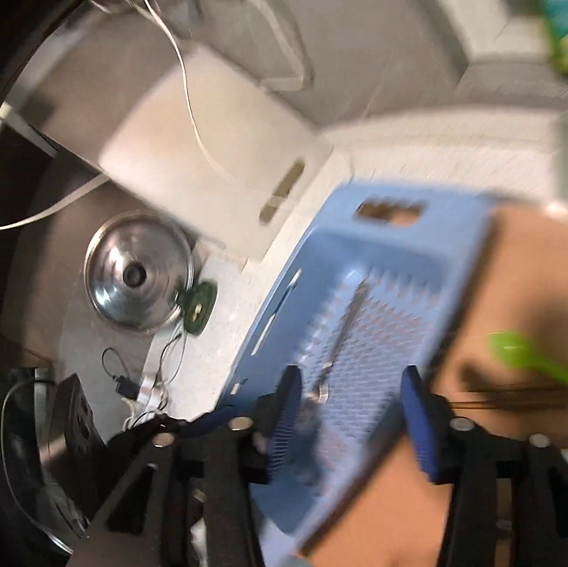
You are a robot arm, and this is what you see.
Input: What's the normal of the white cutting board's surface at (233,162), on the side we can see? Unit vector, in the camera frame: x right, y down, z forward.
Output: x=0.40, y=0.18, z=-0.90
